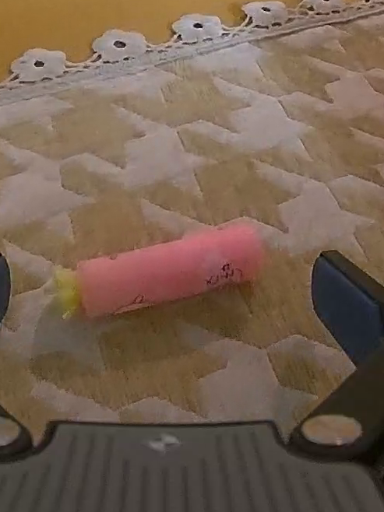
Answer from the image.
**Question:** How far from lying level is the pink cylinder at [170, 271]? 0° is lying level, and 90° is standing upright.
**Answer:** 2°.

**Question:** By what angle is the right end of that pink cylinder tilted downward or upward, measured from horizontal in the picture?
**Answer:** Up by 16°.

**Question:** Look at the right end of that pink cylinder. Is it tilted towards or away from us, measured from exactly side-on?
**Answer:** Away.

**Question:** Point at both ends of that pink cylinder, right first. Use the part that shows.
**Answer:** [261, 244] and [78, 296]

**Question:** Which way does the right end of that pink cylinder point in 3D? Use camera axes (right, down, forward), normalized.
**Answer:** x=0.93, y=-0.27, z=0.24

